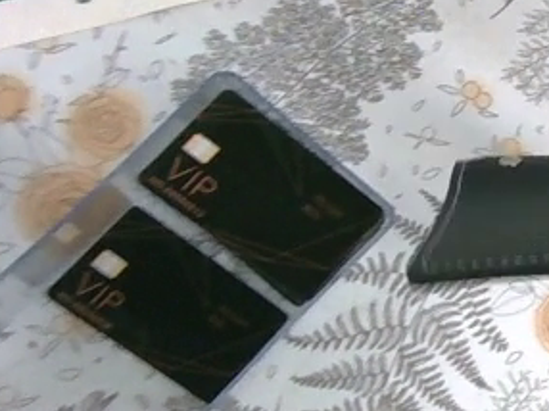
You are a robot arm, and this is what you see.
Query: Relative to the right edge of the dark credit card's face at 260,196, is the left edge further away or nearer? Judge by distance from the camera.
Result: Further away.
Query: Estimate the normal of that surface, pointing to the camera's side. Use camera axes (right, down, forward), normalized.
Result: x=-0.16, y=-0.02, z=-0.99
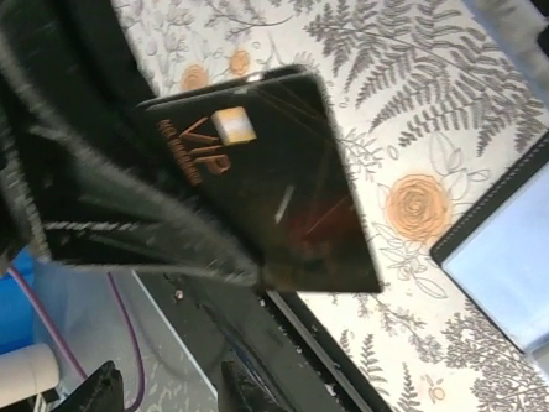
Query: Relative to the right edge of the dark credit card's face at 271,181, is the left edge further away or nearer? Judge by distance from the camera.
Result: Further away.
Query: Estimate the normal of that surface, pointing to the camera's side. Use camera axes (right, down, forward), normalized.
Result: x=-0.35, y=0.64, z=-0.69
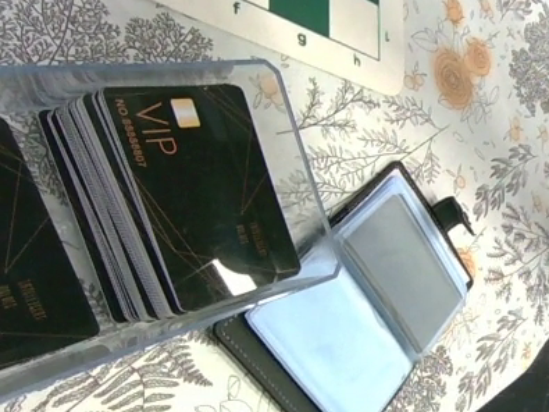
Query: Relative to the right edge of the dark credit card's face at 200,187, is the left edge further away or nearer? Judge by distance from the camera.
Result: Nearer.
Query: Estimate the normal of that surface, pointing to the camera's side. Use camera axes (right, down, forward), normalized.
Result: x=0.56, y=-0.16, z=-0.81
